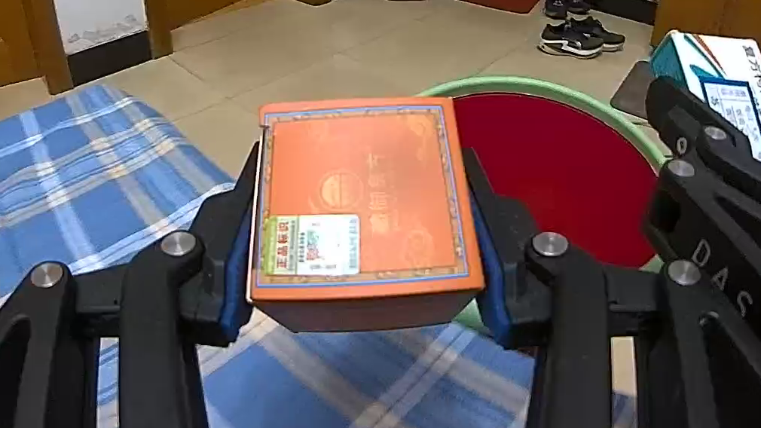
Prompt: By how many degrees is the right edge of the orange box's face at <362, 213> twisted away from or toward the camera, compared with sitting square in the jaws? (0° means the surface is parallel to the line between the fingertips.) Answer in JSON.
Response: {"direction": "toward", "degrees": 3}

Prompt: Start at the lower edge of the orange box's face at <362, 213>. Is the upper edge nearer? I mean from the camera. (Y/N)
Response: N

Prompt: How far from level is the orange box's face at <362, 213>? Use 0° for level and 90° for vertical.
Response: 23°

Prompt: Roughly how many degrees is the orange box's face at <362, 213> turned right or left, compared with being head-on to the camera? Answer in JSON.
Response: {"direction": "left", "degrees": 2}

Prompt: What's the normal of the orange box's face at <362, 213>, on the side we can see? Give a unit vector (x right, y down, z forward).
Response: [-0.01, -0.38, -0.92]

